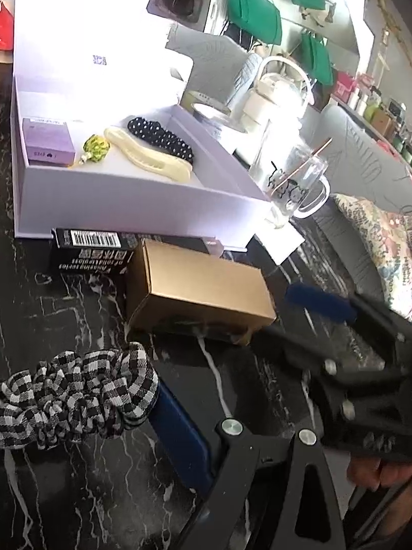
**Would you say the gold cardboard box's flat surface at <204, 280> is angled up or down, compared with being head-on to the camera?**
Up

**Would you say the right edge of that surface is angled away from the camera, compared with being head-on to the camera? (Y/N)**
Y

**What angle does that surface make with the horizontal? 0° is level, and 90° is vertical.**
1°

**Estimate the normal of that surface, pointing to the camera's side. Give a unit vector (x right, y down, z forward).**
x=0.51, y=-0.61, z=-0.60

